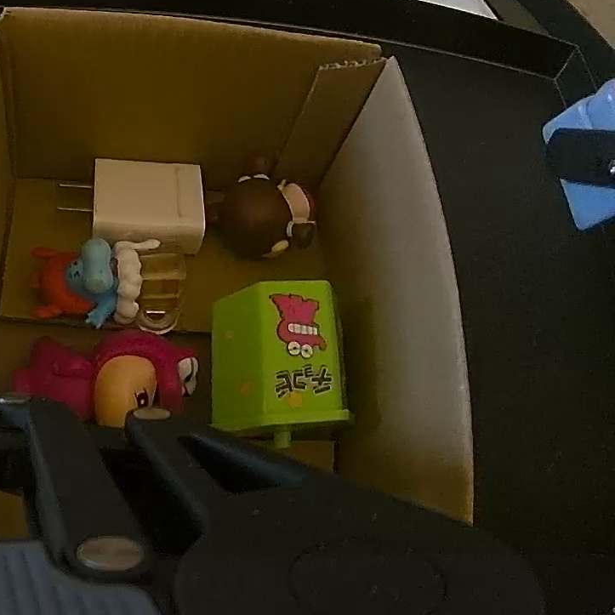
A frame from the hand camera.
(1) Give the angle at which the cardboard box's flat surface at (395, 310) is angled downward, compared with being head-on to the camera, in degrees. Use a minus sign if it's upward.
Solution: -5
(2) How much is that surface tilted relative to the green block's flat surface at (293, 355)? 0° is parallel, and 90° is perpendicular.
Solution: 86°
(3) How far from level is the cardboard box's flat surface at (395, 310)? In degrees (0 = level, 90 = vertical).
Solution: 86°
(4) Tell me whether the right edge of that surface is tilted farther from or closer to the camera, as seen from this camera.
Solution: closer
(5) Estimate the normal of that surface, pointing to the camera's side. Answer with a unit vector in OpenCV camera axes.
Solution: x=-0.90, y=-0.06, z=-0.44
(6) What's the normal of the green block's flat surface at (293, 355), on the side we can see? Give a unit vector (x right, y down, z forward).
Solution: x=0.37, y=-0.31, z=-0.88
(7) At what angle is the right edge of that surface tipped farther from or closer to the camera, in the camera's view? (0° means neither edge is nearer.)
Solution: farther by 21°
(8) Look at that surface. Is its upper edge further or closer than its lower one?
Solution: further
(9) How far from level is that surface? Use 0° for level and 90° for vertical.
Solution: 4°
